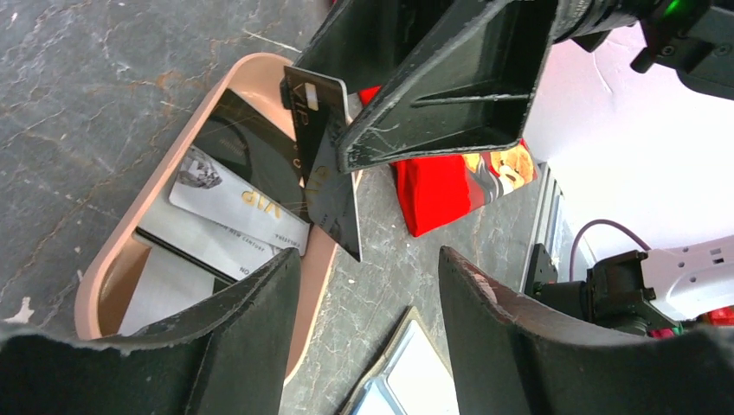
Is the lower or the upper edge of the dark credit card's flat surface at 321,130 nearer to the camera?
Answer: the upper edge
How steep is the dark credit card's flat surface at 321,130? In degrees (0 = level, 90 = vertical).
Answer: 76 degrees
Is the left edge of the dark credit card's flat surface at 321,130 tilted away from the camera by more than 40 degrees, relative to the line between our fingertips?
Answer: yes
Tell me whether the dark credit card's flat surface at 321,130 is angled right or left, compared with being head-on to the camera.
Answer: left
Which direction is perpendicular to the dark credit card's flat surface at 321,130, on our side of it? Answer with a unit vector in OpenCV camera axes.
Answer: (-0.78, 0.31, -0.55)
